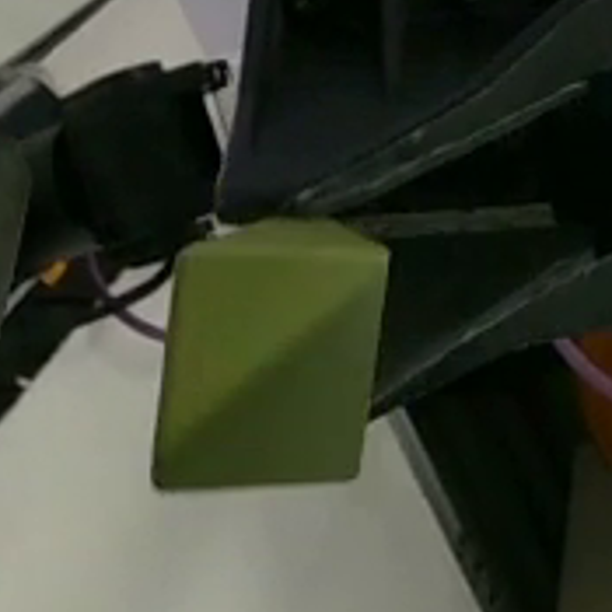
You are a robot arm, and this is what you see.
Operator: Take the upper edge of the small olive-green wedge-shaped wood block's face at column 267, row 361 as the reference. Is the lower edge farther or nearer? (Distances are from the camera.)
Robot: farther
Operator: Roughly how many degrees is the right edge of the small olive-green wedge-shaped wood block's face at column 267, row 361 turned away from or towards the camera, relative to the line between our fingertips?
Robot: away from the camera by 23 deg
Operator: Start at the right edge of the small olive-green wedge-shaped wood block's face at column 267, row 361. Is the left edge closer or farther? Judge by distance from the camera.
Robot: closer
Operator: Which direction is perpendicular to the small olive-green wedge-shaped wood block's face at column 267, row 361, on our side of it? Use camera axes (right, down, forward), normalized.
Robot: x=0.34, y=0.22, z=-0.92
